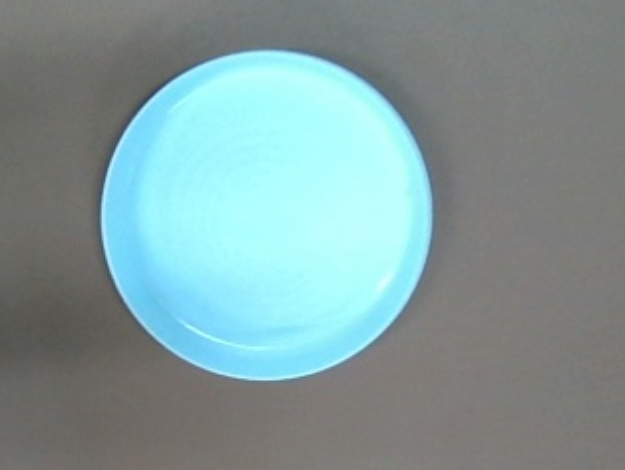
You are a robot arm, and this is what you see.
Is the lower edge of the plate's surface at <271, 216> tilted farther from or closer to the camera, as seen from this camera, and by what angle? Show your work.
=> Normal (right, down, forward): x=0.07, y=0.29, z=-0.96
Result: 15 degrees farther
